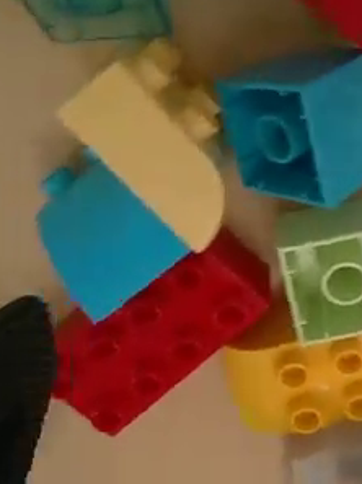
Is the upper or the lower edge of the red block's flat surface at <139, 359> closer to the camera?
The upper edge
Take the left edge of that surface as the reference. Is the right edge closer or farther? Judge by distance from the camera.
Closer
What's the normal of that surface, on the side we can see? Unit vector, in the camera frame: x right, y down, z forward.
x=-0.17, y=0.50, z=-0.85
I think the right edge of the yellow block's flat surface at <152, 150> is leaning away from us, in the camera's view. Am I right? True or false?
False
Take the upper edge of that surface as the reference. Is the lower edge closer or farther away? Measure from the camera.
Farther away
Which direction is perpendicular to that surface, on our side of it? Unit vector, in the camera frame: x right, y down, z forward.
x=-0.14, y=0.43, z=-0.89
